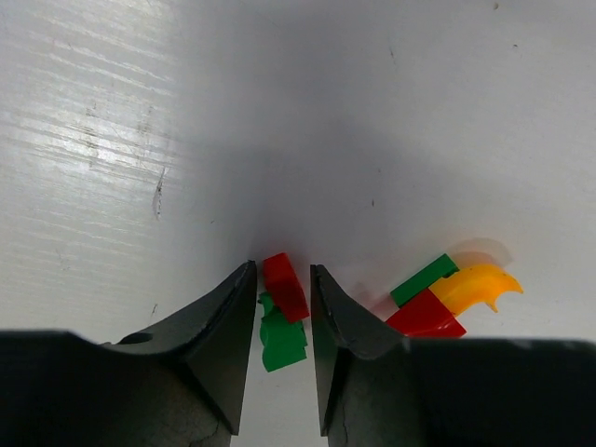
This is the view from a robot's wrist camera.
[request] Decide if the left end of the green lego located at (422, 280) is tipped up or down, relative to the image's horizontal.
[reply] down
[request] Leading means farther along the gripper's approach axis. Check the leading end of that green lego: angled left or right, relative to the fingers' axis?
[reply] right
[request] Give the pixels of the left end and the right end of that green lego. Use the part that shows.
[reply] (393, 300) and (451, 260)
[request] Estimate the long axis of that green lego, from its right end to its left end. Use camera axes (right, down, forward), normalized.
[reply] x=-0.77, y=0.61, z=0.21
